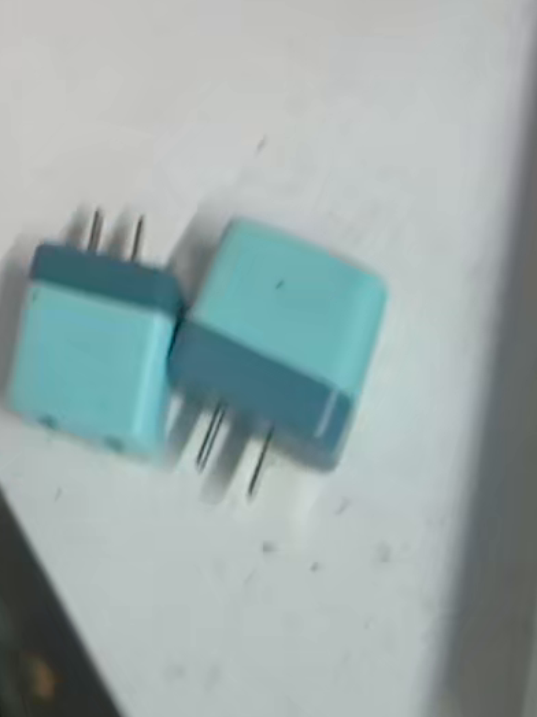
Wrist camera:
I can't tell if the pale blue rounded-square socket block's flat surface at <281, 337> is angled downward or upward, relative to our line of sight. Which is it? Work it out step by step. Normal (right, down, forward): x=0.01, y=-0.33, z=-0.95
Result: Upward
